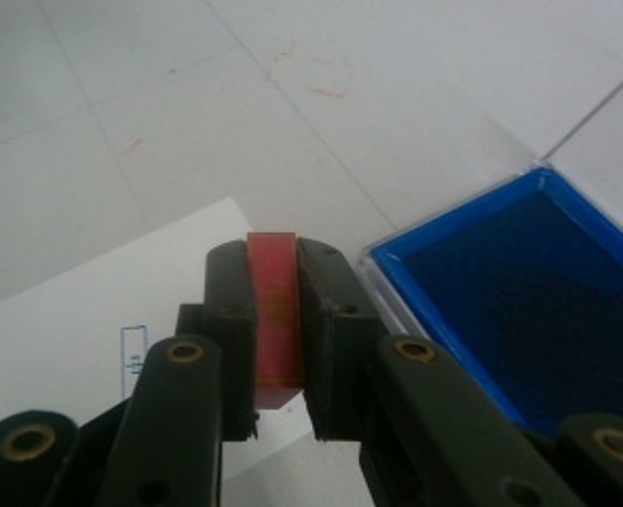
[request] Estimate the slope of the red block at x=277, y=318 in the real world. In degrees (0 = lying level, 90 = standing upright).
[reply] 2°
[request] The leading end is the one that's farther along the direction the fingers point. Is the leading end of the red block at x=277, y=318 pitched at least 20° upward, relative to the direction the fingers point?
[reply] yes
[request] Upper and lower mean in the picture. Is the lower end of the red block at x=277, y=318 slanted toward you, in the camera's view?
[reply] yes
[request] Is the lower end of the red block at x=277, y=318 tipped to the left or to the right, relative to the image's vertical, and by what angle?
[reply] 5° right
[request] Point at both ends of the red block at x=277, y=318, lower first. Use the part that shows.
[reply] x=285, y=408 and x=270, y=232
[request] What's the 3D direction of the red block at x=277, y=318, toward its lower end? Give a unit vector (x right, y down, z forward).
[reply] [0.11, 0.86, -0.50]
